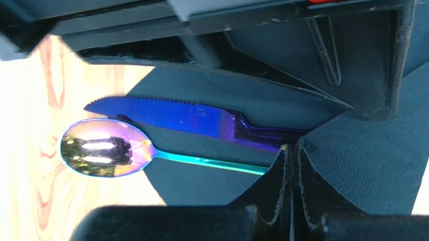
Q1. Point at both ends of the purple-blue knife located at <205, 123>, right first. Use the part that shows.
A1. <304, 145> and <87, 96>

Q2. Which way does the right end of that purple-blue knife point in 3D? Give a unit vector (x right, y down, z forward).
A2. x=0.86, y=0.20, z=-0.47

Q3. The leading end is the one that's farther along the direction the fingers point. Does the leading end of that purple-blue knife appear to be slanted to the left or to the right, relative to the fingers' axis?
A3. Left.

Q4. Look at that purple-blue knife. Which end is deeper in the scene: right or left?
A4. Left.

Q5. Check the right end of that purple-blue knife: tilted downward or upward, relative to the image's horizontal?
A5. Down.

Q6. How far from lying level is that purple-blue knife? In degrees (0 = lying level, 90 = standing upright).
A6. 0 deg.

